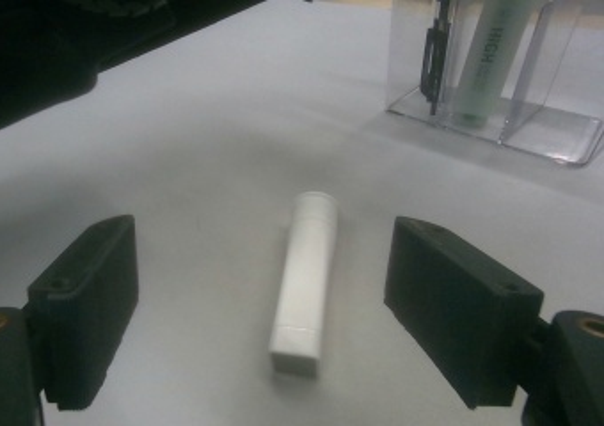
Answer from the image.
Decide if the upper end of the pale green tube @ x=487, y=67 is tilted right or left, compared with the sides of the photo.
Right.

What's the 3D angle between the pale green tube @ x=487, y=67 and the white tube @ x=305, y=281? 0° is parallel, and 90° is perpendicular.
87°.

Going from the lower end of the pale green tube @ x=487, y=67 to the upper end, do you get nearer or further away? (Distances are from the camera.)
Nearer.

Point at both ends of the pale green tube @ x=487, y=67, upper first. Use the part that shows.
x=512, y=0 and x=466, y=125

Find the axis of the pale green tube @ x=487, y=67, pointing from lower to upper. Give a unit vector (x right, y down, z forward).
(-0.01, -0.68, -0.74)

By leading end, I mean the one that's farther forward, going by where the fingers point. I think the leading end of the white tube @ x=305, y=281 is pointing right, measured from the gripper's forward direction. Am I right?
Yes.

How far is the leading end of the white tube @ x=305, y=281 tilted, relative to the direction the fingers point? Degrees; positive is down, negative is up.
-28

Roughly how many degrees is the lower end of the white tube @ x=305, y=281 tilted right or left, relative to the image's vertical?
8° left.

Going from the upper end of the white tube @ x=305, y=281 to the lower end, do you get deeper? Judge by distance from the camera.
No.

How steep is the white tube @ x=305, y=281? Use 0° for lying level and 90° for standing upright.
1°.

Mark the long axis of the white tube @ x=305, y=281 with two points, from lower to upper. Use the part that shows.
x=292, y=374 and x=317, y=193

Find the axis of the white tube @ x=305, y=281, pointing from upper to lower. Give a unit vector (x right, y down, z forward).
(-0.12, 0.69, -0.71)

